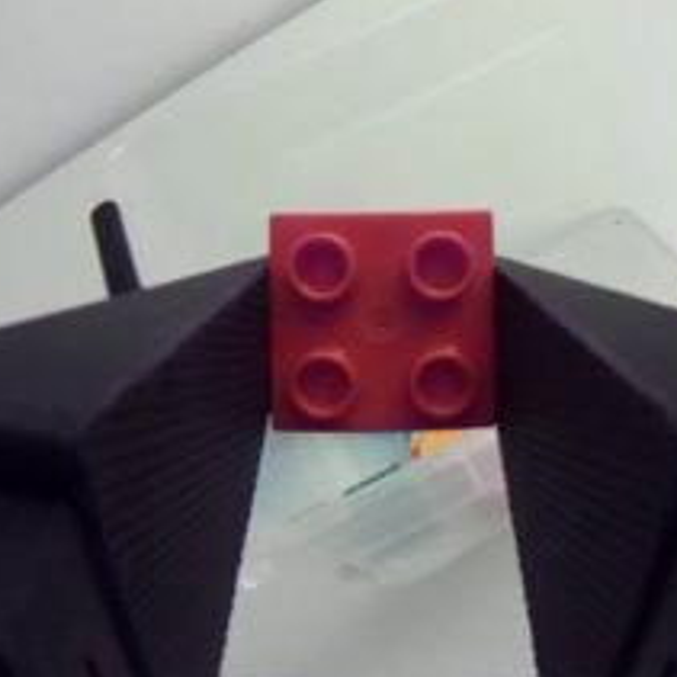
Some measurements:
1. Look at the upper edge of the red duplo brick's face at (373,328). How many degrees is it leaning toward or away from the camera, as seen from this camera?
6 degrees toward the camera
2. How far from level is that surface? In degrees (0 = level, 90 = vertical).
39 degrees
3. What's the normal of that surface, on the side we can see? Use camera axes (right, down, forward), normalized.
[-0.04, 0.12, -0.99]
